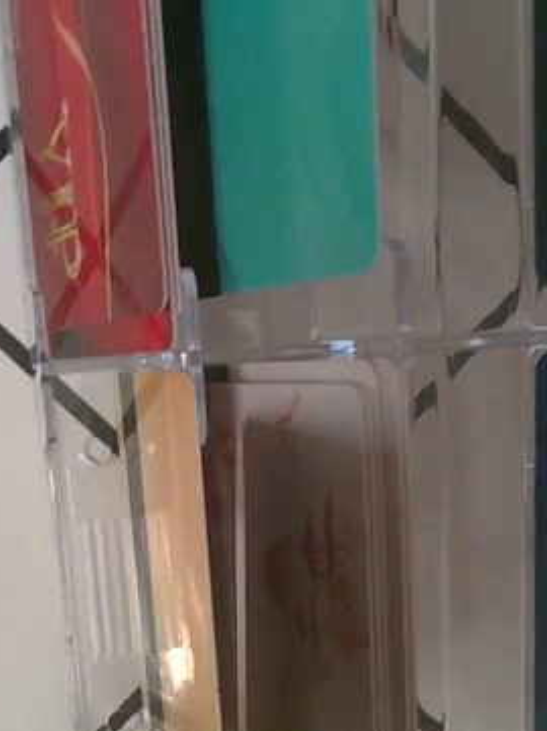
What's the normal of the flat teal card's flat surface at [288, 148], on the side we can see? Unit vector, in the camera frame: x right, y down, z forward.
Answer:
x=-0.65, y=0.06, z=-0.76
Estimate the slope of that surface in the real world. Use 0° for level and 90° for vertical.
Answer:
50 degrees
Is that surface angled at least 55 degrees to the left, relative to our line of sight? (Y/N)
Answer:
N
